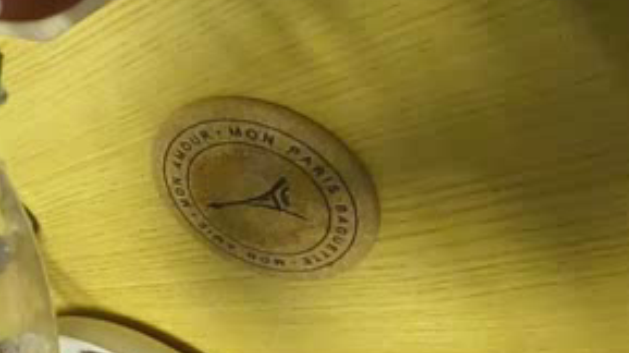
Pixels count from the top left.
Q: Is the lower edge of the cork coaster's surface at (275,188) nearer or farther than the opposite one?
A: farther
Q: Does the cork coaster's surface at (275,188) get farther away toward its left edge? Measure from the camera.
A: yes
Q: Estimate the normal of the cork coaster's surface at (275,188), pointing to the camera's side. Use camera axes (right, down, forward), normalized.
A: [-0.35, 0.63, -0.69]
